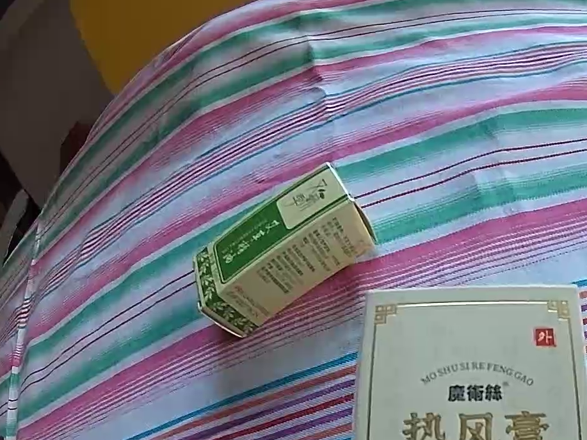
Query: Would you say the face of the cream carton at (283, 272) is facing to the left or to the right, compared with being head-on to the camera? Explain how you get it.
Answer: Normal (right, down, forward): [0.24, 0.55, -0.80]
Result: Right.
